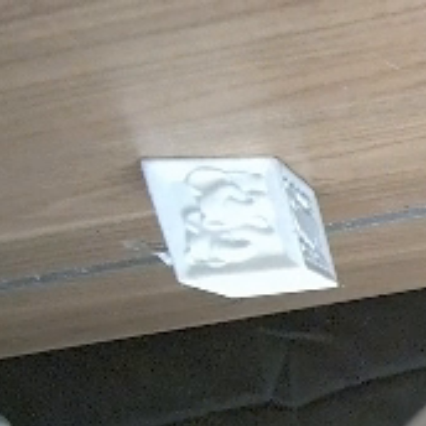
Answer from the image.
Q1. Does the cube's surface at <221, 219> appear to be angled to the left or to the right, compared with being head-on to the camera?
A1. Left

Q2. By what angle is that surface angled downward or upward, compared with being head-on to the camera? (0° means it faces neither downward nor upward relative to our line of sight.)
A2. Up by 9 degrees

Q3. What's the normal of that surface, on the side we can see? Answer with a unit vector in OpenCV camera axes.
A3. (-0.32, -0.15, -0.93)

